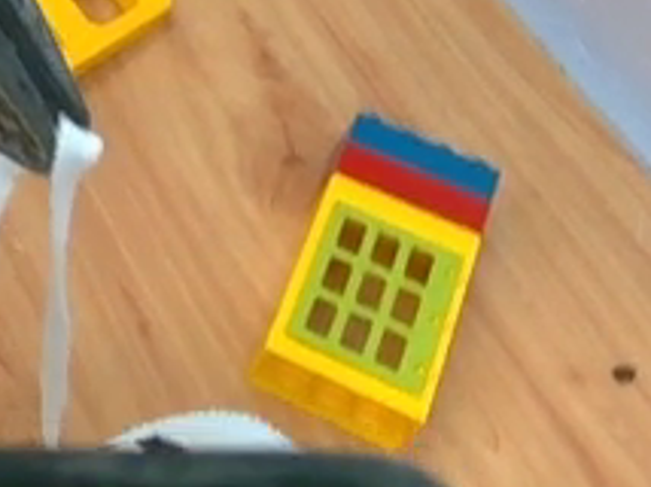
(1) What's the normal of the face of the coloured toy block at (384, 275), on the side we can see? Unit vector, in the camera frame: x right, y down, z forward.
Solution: [0.32, -0.49, -0.81]
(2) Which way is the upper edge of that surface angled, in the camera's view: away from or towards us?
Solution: away
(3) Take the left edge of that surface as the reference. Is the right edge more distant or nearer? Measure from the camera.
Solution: more distant
